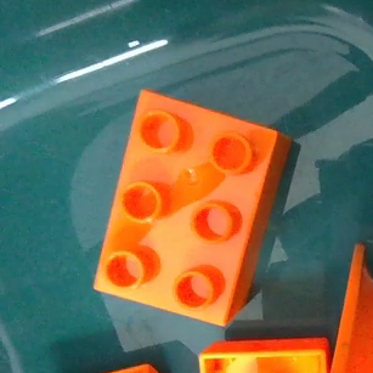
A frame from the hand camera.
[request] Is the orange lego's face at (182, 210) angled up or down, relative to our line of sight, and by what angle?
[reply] Down by 4°
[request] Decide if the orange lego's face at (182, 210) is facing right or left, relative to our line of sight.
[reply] Left
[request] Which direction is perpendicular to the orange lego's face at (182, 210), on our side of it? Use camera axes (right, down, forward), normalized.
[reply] (-0.34, 0.02, -0.94)
